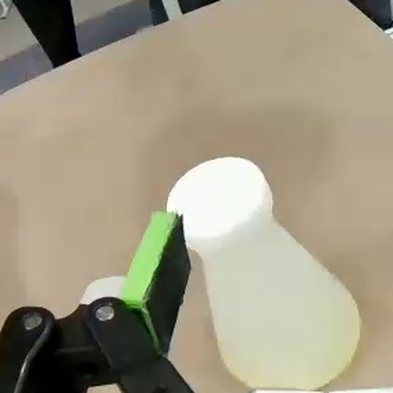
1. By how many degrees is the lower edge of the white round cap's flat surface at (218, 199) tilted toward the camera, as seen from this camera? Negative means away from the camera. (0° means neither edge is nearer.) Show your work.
Normal (right, down, forward): (-0.35, -0.62, -0.70)
Result: 41
